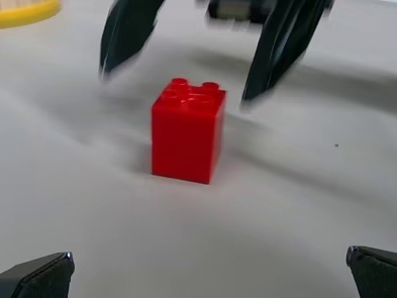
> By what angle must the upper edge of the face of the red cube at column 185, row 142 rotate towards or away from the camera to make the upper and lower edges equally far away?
turn it away from the camera by 24 degrees
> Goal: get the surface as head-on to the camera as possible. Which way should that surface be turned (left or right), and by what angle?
turn it right by 12 degrees
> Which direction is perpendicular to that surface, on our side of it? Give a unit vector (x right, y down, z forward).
[-0.17, 0.41, -0.90]
